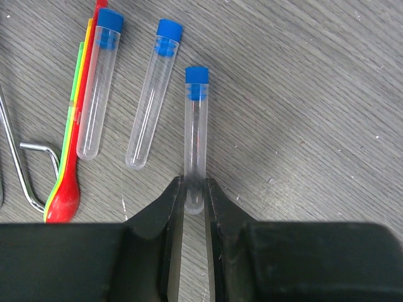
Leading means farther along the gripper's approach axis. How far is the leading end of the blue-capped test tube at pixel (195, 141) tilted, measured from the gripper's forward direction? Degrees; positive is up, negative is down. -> 54
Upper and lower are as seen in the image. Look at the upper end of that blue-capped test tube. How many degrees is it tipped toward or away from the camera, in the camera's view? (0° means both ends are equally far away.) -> Toward by 12°
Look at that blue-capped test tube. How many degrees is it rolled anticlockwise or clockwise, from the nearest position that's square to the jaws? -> Clockwise by 2°
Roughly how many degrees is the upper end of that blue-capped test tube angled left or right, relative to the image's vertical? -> Right by 1°
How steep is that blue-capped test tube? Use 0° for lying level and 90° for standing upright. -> 4°
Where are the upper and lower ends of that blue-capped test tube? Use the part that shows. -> (197, 66) and (193, 214)
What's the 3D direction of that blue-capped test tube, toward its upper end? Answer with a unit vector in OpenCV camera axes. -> [0.03, -0.97, -0.24]
